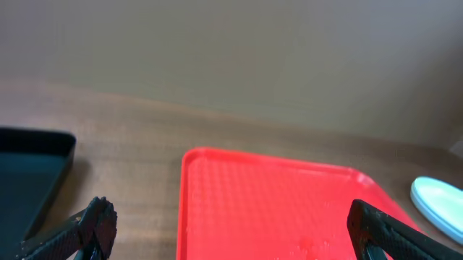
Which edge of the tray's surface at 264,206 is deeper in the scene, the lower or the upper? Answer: upper
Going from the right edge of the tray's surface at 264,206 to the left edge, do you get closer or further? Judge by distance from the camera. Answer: closer
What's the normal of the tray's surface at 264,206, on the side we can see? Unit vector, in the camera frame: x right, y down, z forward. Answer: (0.26, -0.83, -0.49)
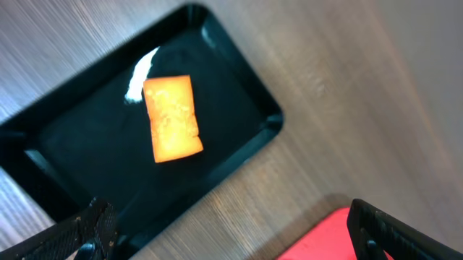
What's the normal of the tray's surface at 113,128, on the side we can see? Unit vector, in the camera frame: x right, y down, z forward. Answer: (0.21, 0.00, -0.98)
